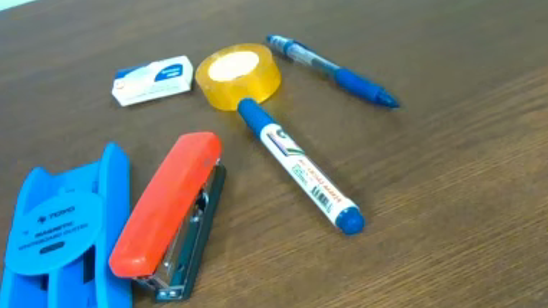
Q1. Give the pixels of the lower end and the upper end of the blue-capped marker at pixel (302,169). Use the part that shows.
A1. (358,232) and (241,100)

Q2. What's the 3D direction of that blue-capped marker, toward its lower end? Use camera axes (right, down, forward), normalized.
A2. x=0.41, y=0.50, z=-0.76

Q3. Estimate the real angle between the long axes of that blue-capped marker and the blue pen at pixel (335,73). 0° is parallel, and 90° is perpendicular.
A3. 9 deg

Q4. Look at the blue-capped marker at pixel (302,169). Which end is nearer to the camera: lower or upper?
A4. the lower end

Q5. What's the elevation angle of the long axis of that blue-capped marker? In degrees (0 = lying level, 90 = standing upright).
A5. 0 deg

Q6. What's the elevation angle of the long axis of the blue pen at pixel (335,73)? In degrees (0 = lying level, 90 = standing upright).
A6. 0 deg

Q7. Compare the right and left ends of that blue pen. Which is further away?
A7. the left end

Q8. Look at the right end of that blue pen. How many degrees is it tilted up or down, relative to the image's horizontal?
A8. 29 deg down

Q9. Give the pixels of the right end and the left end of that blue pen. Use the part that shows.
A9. (398,107) and (267,35)

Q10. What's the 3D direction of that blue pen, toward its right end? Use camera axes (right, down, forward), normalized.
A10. x=0.54, y=0.41, z=-0.74

